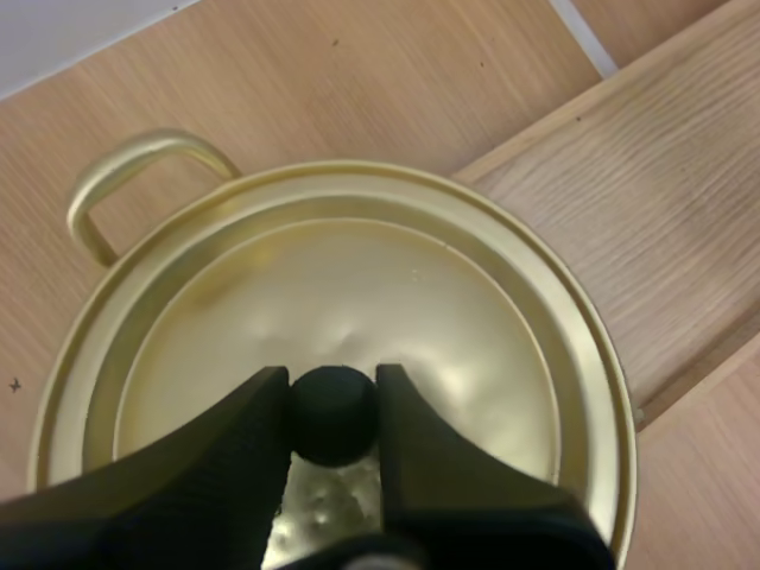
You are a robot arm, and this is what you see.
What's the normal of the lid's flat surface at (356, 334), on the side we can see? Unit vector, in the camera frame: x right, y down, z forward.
x=0.09, y=-0.09, z=-0.99

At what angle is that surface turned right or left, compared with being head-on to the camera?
3 deg right.

